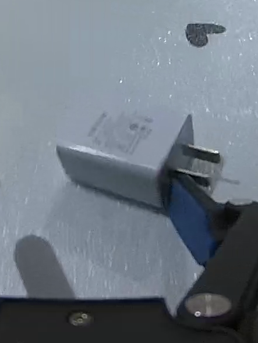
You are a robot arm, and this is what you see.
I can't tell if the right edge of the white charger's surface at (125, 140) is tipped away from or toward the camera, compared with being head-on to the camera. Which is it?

toward

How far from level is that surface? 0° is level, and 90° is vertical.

2°

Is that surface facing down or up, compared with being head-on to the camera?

up

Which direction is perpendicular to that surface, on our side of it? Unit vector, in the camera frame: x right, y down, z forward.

(-0.16, -0.59, -0.79)

